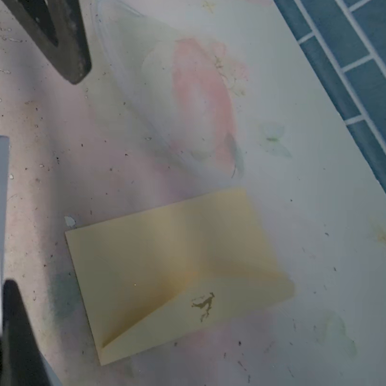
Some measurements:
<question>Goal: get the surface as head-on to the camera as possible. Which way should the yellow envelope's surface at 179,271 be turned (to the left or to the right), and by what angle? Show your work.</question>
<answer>Normal (right, down, forward): (0.60, -0.21, -0.78)
Result: turn it 35° left</answer>
